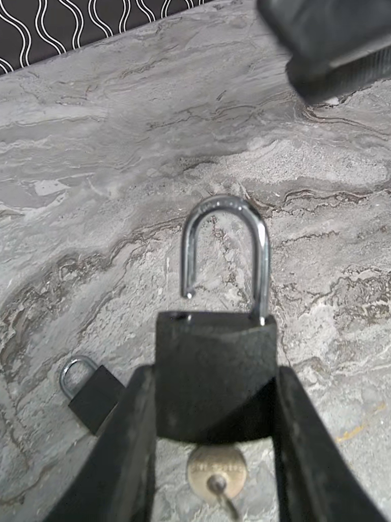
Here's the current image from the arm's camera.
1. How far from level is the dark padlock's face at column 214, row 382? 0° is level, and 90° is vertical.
38 deg
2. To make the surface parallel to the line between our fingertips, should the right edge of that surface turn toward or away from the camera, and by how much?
turn it 1 deg away from the camera
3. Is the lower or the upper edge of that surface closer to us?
upper
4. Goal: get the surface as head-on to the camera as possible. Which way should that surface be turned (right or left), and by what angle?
turn it 1 deg right
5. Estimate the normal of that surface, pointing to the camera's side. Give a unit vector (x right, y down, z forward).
[-0.07, 0.18, -0.98]
